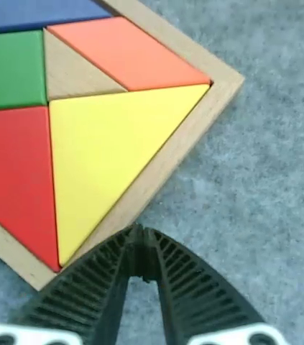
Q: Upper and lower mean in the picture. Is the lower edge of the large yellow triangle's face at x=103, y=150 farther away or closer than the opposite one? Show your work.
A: Normal (right, down, forward): [-0.03, -0.17, -0.99]
Result: Closer
